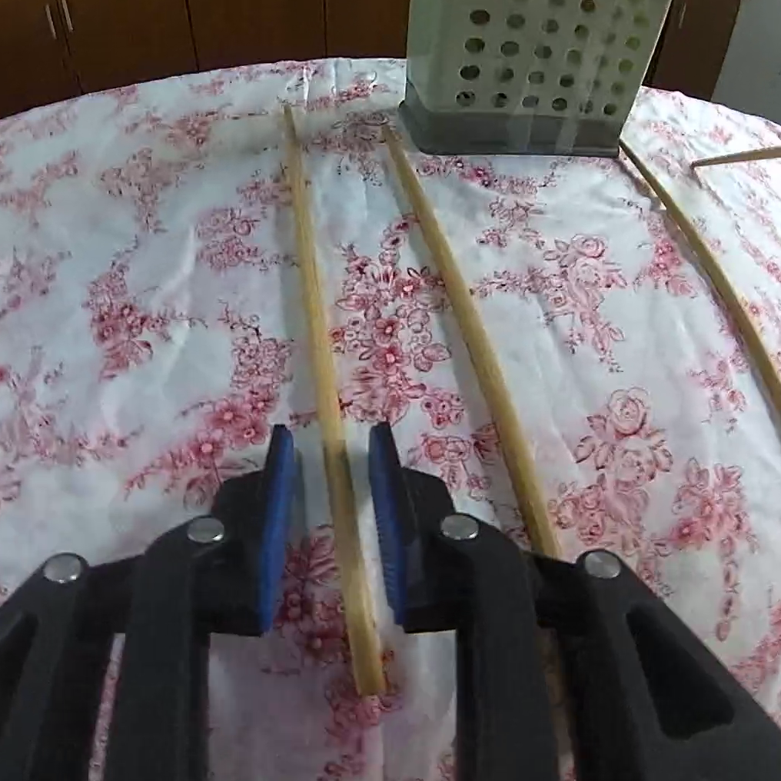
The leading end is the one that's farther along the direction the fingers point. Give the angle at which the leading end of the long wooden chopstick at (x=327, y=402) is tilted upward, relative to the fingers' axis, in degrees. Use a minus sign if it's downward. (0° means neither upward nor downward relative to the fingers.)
37
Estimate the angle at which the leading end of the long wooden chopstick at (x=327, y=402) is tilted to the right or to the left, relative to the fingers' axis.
to the left by 9°
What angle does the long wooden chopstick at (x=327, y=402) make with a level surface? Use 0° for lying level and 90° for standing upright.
0°
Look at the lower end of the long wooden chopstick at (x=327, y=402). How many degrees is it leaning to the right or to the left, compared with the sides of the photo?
to the right by 8°
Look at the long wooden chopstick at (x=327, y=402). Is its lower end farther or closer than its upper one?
closer
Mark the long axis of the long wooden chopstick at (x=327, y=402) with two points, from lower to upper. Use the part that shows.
(x=372, y=695) and (x=286, y=104)
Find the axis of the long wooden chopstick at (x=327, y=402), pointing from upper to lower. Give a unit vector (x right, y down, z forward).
(0.20, 0.86, -0.47)
